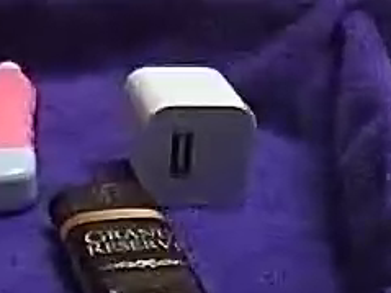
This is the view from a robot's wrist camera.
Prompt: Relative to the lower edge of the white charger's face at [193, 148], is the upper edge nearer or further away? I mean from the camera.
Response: Nearer

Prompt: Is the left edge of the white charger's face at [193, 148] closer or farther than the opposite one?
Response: Closer

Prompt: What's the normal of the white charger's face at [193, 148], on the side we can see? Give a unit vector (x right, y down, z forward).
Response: [0.19, 0.39, -0.90]

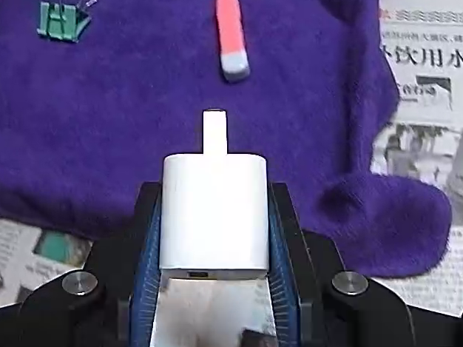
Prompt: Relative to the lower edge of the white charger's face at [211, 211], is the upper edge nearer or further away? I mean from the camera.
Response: Further away

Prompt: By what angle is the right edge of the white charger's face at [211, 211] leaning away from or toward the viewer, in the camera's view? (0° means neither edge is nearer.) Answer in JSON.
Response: {"direction": "toward", "degrees": 4}

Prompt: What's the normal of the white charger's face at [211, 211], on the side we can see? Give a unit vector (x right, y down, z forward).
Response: [-0.03, -0.36, -0.93]

